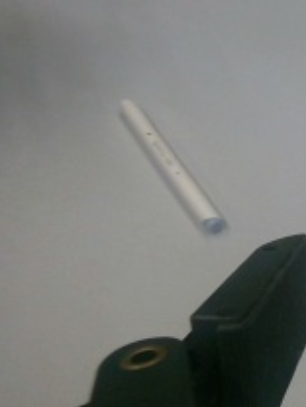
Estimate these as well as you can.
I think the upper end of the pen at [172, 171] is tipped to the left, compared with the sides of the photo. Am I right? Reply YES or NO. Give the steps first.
Ends: upper [122, 100]; lower [216, 233]
Result: YES

